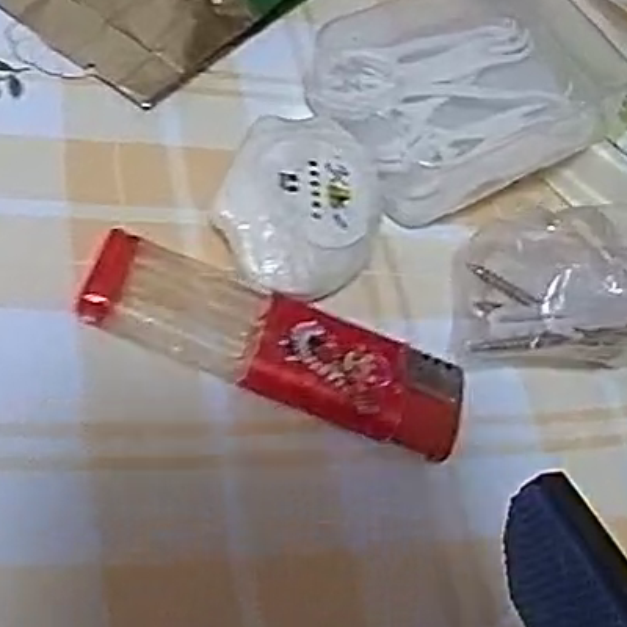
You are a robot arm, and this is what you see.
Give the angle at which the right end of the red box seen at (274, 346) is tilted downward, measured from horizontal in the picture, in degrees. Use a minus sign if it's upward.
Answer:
23
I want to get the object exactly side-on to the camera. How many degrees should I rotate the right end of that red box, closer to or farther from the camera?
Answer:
turn it closer to the camera by 3 degrees
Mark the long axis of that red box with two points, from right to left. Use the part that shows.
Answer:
(464, 424) and (85, 267)
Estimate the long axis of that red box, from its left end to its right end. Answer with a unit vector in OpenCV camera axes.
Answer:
[0.92, 0.38, 0.07]
